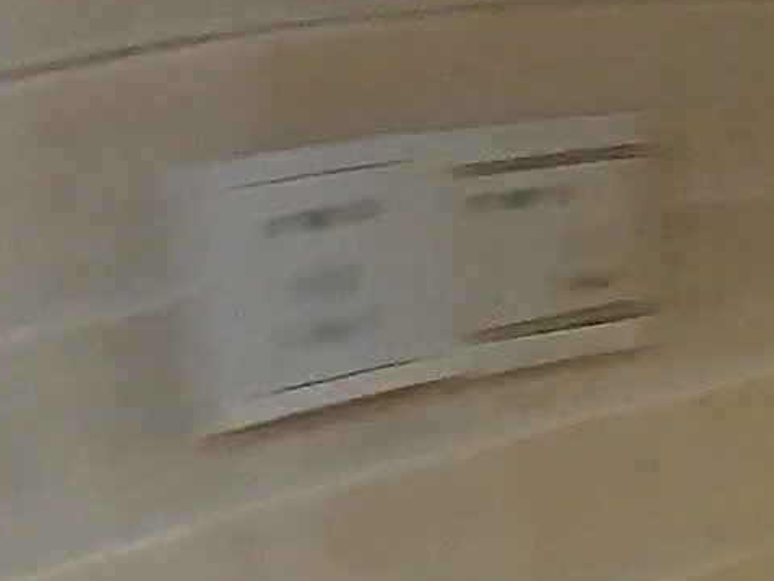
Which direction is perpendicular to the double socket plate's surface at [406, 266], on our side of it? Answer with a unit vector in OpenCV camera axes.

[0.33, 0.08, -0.94]

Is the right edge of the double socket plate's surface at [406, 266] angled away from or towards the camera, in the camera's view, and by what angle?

Away by 20°.

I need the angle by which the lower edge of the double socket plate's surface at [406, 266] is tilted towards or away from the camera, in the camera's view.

Away by 4°.

